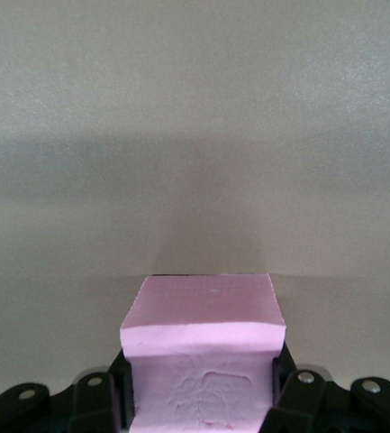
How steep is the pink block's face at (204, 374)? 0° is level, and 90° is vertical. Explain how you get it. Normal (right, down, forward): (-0.03, 0.11, -0.99)
Up: (-0.12, 0.23, -0.96)
Result: 9 degrees
